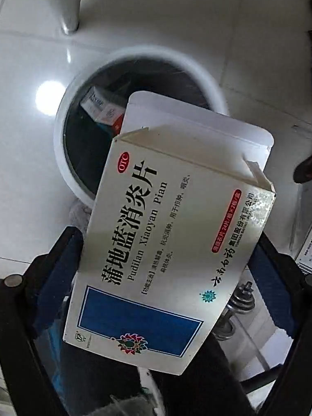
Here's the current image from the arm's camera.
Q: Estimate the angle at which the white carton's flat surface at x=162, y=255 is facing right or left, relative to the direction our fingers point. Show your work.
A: Normal (right, down, forward): x=-0.07, y=0.25, z=-0.97
Fingers: x=0.01, y=-0.44, z=0.90
Result: 4° left
